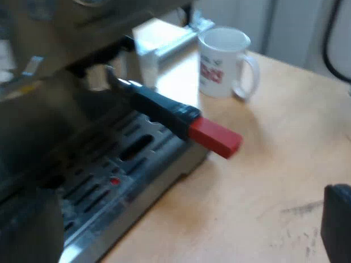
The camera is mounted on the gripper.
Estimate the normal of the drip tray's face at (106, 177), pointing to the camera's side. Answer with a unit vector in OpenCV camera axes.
[0.00, -0.75, -0.67]
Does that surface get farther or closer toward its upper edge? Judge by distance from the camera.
farther
